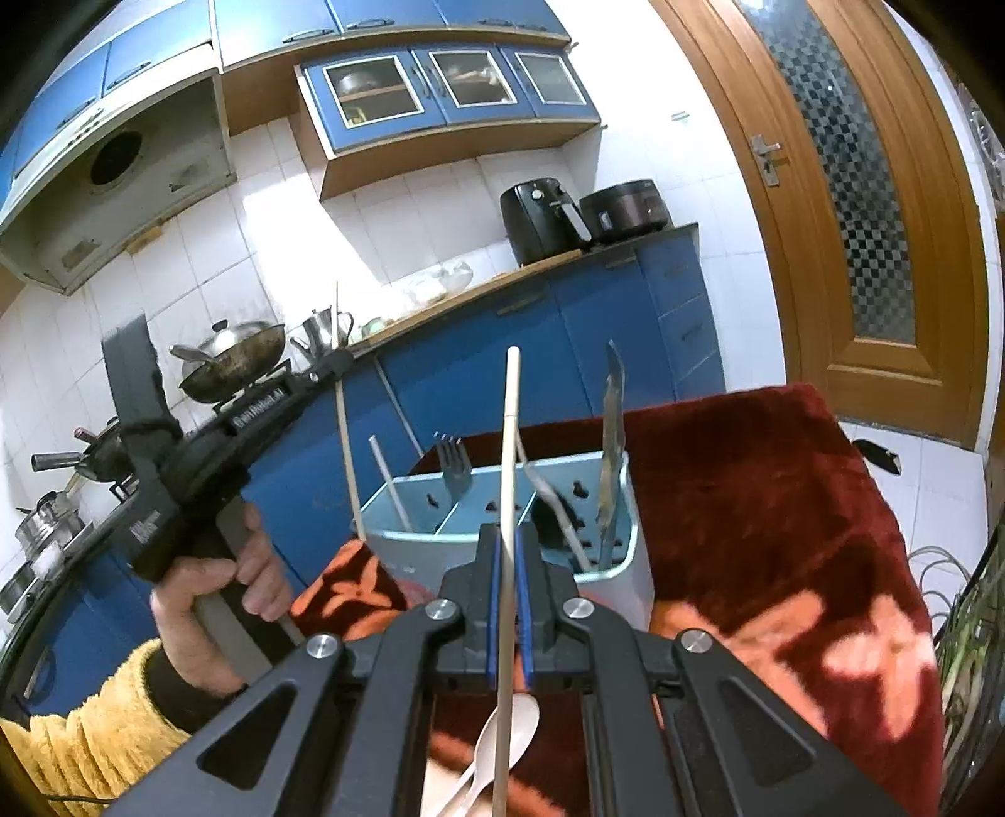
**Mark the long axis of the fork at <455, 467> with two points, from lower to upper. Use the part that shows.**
<462, 503> and <448, 432>

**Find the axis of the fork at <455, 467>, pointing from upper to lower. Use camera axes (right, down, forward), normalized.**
x=0.04, y=0.77, z=0.63

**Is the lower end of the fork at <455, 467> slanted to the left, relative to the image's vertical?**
No.

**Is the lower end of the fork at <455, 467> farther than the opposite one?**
Yes.

